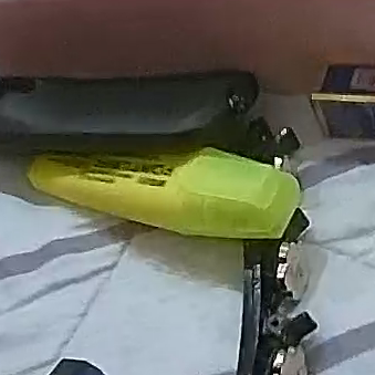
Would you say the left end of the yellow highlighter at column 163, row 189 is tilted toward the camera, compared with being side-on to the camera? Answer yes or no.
no
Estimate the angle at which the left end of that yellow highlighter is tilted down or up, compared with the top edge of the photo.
7 degrees up
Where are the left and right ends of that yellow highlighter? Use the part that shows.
column 29, row 171 and column 299, row 206
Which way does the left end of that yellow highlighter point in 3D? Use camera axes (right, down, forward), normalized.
[-0.79, -0.09, 0.61]
